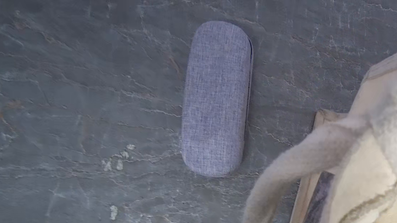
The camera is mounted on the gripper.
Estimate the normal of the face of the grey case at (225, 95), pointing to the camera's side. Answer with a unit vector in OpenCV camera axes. [-0.37, -0.37, -0.85]
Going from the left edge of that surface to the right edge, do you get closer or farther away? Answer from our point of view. closer
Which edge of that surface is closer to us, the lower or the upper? lower
